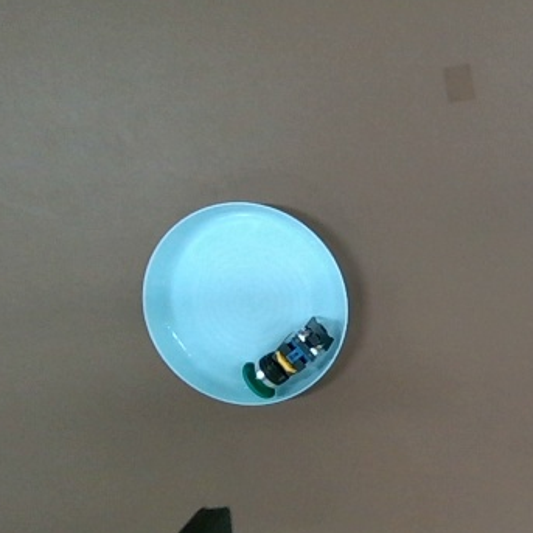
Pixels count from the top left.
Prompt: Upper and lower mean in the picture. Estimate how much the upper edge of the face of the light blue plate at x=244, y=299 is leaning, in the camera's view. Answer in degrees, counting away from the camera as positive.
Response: -13

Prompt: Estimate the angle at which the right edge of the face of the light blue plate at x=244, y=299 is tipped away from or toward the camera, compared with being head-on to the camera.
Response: 21° toward the camera.

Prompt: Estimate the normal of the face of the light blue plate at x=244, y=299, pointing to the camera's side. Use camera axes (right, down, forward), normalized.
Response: x=-0.31, y=0.16, z=-0.94

